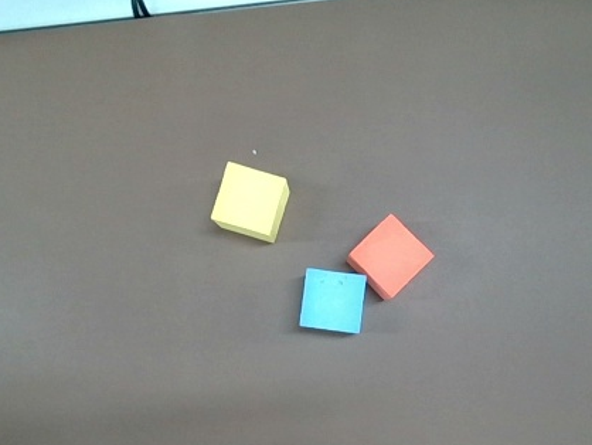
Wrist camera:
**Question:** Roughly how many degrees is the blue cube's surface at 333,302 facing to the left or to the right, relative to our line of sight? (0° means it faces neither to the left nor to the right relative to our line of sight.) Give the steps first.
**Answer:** Normal (right, down, forward): x=-0.06, y=-0.18, z=-0.98
Result: 0°.

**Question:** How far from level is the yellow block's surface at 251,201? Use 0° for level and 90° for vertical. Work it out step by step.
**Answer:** Normal (right, down, forward): x=-0.06, y=-0.18, z=-0.98
Up: x=-0.06, y=-0.18, z=-0.98
Result: 0°.

